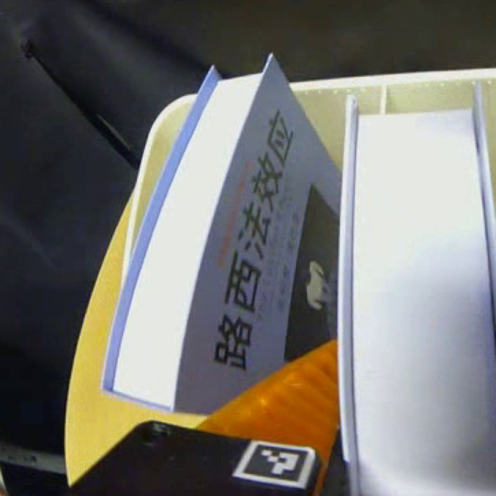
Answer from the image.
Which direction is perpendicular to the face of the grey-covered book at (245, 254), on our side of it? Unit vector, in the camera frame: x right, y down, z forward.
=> [0.85, 0.00, -0.53]
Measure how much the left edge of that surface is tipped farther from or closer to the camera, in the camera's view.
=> closer to the camera by 58°
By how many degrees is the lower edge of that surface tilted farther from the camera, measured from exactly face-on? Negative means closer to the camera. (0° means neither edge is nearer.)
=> 1
